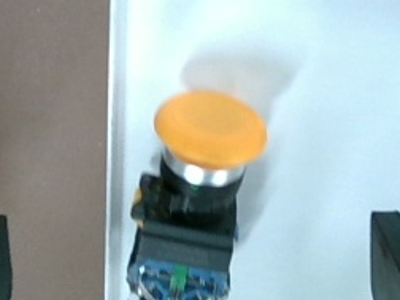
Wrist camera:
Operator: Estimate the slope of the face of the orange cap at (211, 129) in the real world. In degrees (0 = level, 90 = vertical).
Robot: 65°
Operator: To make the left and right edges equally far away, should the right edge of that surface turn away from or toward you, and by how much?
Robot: turn it toward me by 11°
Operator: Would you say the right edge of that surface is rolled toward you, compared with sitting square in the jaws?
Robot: no
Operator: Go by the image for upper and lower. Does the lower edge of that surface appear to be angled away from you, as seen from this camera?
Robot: no
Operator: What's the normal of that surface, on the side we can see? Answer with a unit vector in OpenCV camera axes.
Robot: x=0.14, y=-0.53, z=-0.83
